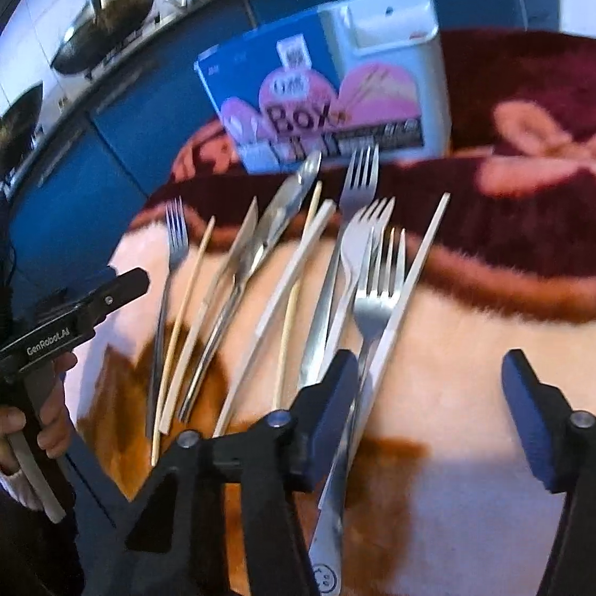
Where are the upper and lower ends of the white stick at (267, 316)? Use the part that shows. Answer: (332, 201) and (216, 437)
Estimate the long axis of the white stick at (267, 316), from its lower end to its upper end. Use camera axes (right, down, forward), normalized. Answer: (0.47, -0.87, 0.15)
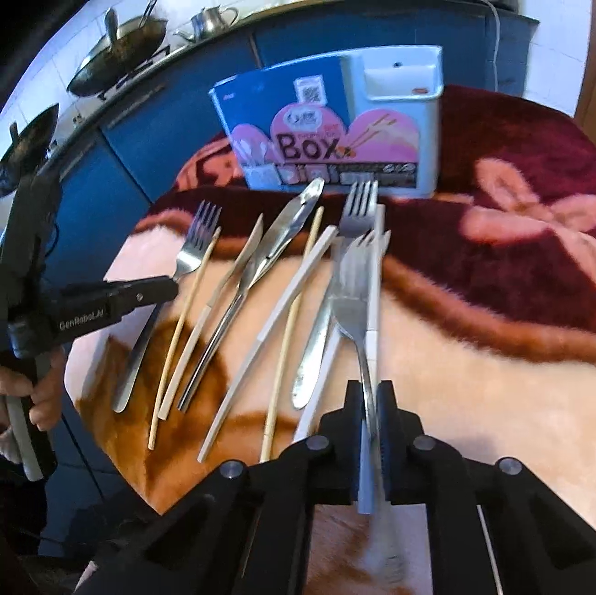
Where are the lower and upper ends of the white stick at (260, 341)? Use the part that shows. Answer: (198, 461) and (335, 226)
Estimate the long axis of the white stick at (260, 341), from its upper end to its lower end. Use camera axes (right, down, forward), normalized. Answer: (-0.52, 0.83, -0.20)
